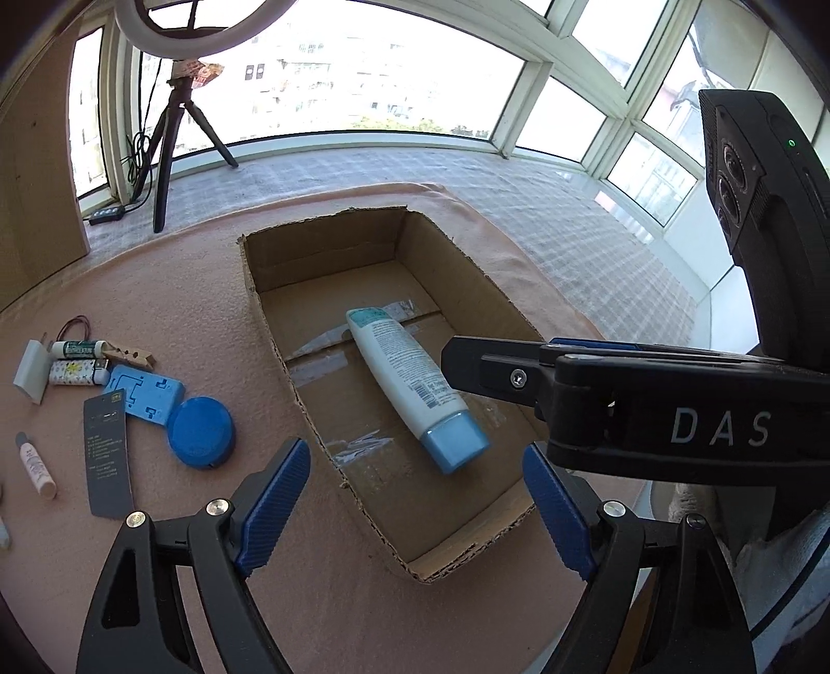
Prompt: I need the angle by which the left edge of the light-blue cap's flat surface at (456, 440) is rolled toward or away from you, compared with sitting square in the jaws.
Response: 21 degrees toward

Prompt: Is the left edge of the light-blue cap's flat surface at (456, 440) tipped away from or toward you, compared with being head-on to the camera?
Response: toward

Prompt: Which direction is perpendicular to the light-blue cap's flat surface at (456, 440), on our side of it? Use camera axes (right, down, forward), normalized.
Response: [0.37, -0.57, -0.73]

